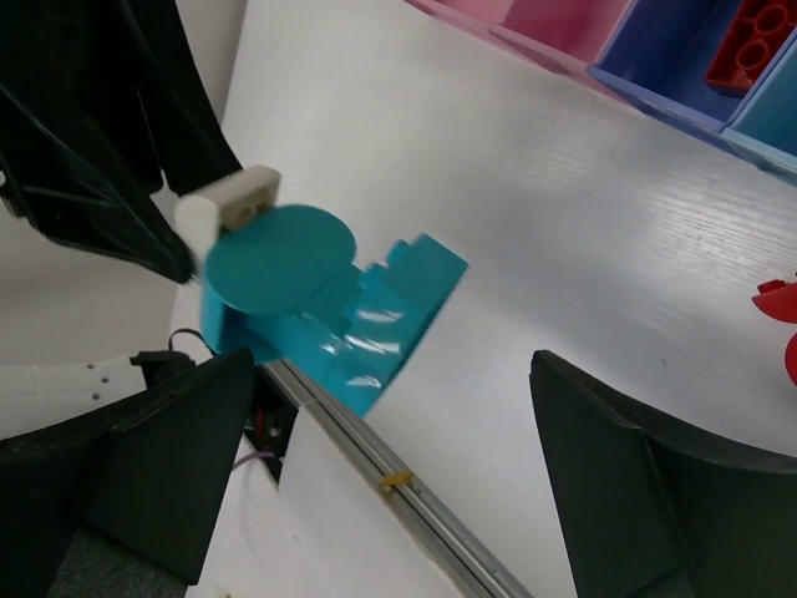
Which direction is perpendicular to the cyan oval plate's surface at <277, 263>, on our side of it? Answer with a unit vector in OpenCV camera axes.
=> (0.22, -0.62, -0.76)
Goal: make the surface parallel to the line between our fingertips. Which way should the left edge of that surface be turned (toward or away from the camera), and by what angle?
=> turn it 14° away from the camera
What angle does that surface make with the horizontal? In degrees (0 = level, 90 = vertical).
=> 68°
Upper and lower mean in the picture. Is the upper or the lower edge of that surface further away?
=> upper
